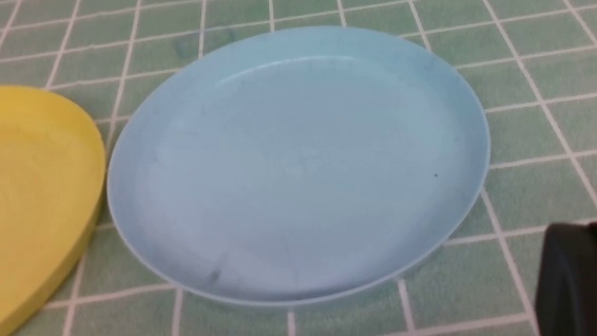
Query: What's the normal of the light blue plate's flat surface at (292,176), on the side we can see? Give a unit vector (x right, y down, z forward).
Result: x=-0.11, y=-0.63, z=-0.77
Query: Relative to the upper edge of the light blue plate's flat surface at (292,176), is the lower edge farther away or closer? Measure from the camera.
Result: Closer
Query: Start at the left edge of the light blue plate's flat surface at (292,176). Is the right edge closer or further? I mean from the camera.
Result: Closer
